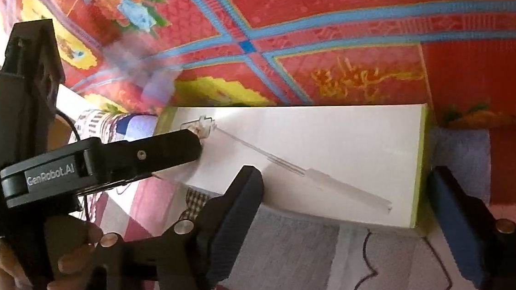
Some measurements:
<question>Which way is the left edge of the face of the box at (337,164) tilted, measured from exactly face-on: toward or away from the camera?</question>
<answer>Away</answer>
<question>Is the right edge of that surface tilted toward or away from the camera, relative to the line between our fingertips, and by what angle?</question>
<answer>Toward by 21°</answer>
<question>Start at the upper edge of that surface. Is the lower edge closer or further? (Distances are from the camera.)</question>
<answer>Closer</answer>
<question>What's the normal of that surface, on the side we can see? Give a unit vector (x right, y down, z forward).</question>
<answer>[-0.60, -0.31, -0.73]</answer>
